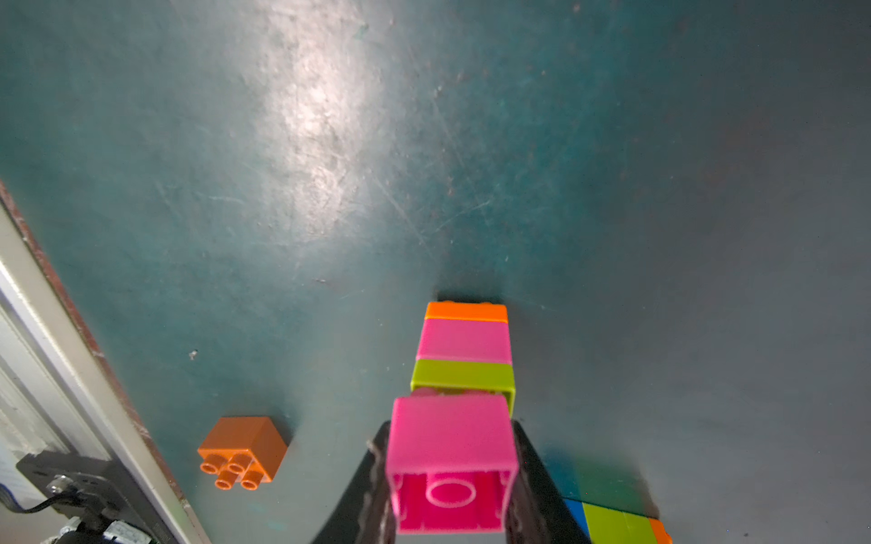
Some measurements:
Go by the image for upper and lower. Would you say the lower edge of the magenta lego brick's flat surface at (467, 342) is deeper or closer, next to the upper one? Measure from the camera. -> Closer
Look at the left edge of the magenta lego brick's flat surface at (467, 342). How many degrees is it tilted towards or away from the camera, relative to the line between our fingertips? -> 2 deg towards the camera
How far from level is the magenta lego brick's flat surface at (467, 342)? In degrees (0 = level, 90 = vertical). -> 88 deg
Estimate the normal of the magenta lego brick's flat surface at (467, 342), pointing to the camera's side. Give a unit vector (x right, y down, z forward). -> (0.02, -0.87, -0.50)
